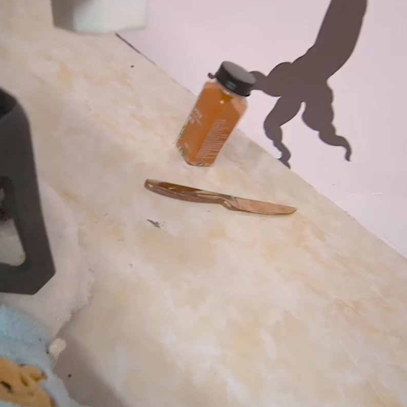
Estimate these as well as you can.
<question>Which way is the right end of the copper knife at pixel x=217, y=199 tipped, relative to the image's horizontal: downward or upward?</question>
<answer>Downward.</answer>
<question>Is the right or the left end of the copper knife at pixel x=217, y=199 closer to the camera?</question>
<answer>The left end.</answer>
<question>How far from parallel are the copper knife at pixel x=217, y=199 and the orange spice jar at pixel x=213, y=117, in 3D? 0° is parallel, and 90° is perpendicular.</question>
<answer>90 deg.</answer>
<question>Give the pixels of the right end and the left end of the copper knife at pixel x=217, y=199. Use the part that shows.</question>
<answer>x=295, y=214 and x=144, y=185</answer>
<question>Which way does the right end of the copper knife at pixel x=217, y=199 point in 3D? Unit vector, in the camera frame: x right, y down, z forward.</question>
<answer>[0.83, 0.15, 0.53]</answer>
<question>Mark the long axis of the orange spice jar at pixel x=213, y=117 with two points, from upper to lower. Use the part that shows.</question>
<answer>x=240, y=66 and x=189, y=163</answer>
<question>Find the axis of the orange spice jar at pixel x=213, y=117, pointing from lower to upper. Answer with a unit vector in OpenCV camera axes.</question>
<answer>[0.46, -0.73, -0.51]</answer>
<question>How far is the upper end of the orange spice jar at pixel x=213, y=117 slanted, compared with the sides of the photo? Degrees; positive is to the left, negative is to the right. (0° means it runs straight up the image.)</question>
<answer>-27</answer>
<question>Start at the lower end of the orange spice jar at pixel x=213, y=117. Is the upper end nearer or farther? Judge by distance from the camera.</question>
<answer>Nearer.</answer>
